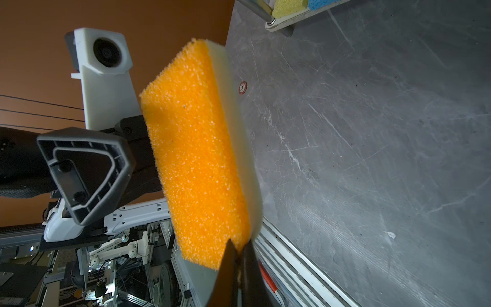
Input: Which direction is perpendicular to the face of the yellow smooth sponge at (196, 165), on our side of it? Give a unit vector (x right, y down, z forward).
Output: [-0.56, 0.20, -0.81]
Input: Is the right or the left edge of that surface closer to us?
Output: The right edge.
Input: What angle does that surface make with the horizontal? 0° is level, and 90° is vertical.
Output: 21°.
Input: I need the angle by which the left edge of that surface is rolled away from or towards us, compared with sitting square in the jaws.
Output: Away from us by 36°.
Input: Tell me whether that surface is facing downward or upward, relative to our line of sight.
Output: Downward.
